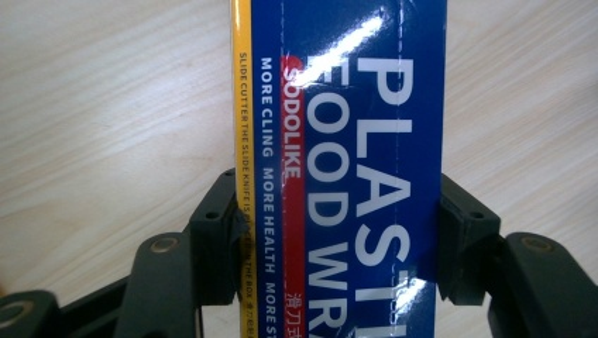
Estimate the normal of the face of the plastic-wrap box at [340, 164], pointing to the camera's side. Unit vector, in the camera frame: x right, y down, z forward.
(0.08, 0.14, -0.99)
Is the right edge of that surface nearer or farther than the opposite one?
farther
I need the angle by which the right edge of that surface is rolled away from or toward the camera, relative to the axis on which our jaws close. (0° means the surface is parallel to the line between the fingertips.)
5° away
